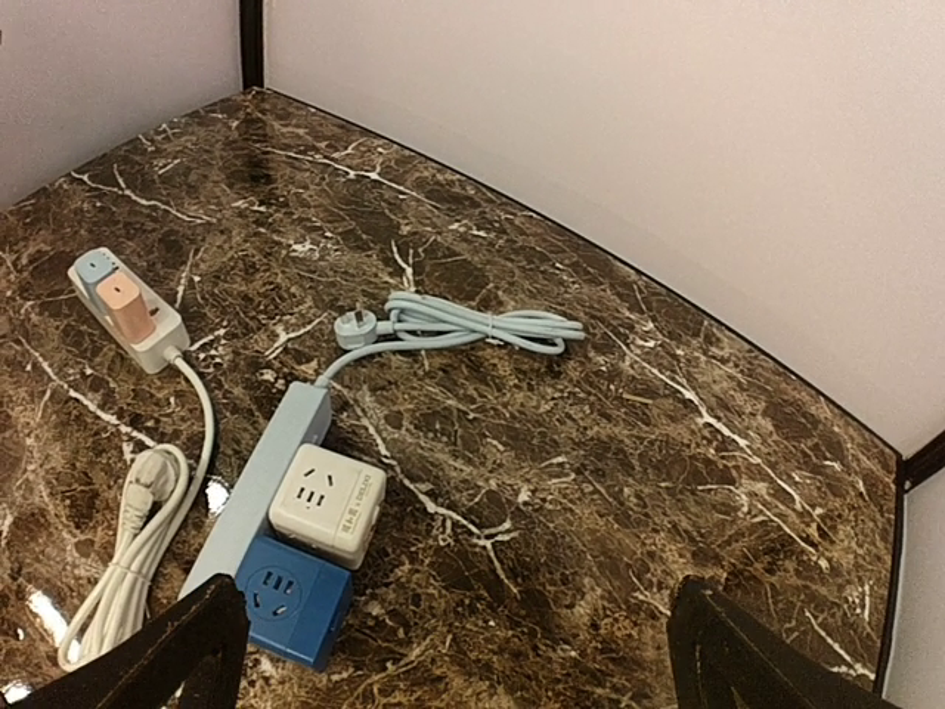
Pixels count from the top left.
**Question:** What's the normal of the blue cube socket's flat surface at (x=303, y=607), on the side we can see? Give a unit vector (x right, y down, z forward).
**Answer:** x=0.17, y=-0.66, z=-0.73

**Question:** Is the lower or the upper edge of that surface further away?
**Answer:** the upper edge

